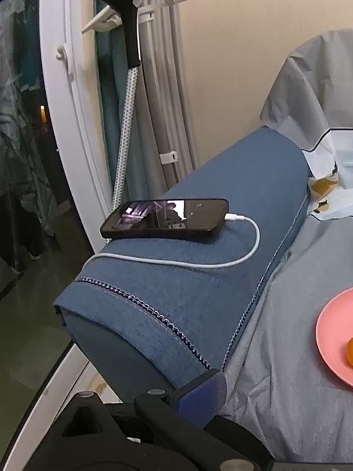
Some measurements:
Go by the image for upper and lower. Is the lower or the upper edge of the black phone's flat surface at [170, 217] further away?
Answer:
the upper edge
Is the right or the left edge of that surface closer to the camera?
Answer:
the right edge
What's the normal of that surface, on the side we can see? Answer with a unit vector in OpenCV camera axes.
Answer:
[-0.20, -0.82, -0.53]
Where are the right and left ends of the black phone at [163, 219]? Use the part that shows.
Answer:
[228, 218] and [99, 223]
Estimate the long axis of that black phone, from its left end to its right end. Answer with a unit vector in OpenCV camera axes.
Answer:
[0.94, 0.00, -0.33]
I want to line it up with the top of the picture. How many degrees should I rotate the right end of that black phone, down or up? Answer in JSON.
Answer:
{"turn": "down", "degrees": 2}
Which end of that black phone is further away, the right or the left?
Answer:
the left end
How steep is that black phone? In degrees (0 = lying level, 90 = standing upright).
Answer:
6 degrees
